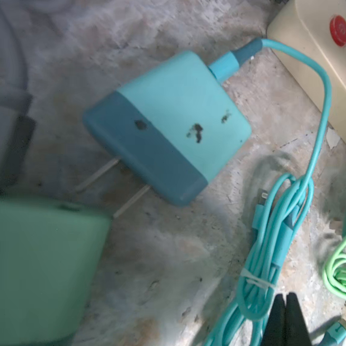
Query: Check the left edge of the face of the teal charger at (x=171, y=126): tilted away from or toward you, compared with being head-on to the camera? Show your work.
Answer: Normal (right, down, forward): (0.15, -0.03, -0.99)
Result: Toward.
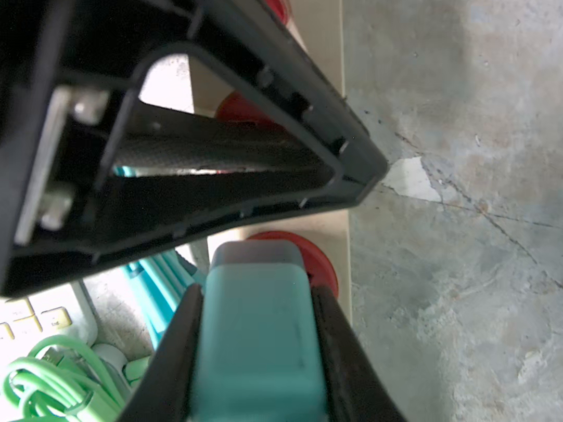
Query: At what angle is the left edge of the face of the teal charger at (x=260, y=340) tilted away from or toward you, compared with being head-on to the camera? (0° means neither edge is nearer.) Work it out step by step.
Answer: Normal (right, down, forward): (0.00, -0.79, -0.61)
Result: Away by 2°.
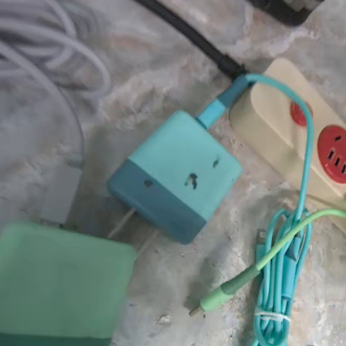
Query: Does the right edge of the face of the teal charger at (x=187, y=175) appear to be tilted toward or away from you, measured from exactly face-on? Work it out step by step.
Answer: Normal (right, down, forward): (0.22, -0.23, -0.95)
Result: Away.
